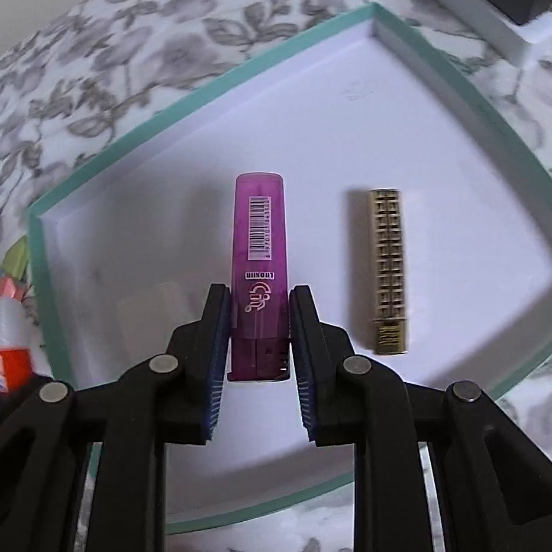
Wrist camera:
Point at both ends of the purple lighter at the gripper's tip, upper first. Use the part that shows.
(258, 173) and (260, 381)

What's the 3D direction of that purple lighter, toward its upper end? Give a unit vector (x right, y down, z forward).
x=-0.02, y=-0.97, z=0.25

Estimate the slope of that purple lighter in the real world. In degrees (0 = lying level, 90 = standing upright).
4°

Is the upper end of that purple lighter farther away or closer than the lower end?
Farther away

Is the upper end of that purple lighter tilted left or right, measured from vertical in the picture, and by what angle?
0°

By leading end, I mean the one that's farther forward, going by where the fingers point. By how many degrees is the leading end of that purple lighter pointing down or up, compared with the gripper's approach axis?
48° up

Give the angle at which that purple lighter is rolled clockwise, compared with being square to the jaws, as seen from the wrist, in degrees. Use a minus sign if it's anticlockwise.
0

